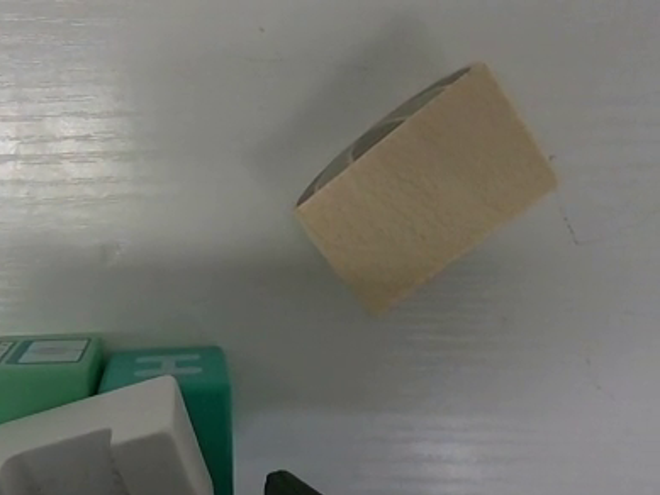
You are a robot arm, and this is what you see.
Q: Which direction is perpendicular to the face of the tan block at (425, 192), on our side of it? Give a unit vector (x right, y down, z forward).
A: (0.14, 0.15, -0.98)
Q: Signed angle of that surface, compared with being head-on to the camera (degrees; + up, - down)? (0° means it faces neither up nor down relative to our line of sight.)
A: -5
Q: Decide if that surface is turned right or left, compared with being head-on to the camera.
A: Right
